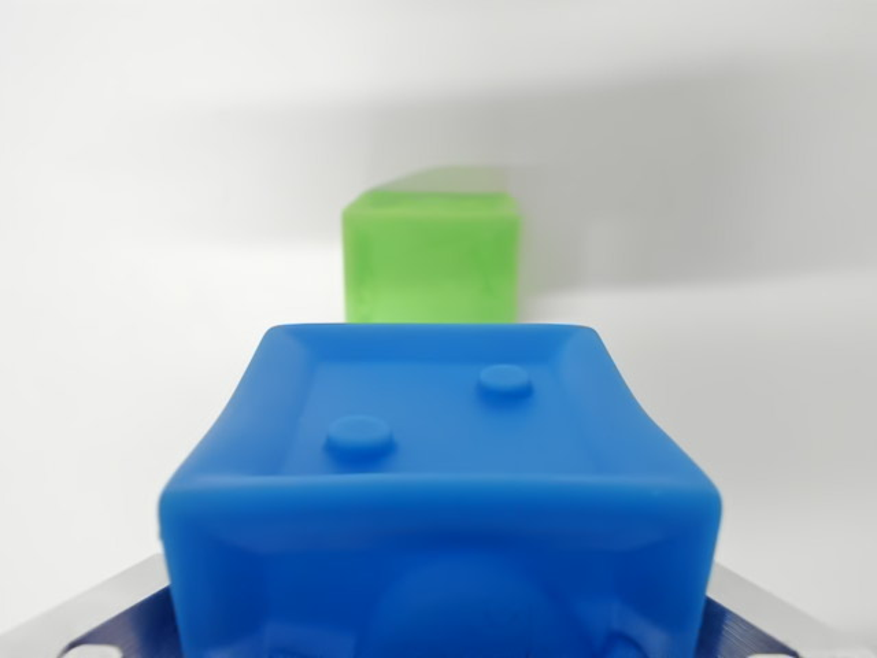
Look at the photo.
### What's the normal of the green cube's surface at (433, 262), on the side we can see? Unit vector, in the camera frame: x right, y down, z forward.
[-0.04, 0.35, -0.94]

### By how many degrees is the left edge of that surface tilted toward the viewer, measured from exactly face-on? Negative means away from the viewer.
-3

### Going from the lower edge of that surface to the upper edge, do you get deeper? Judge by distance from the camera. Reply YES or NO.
NO

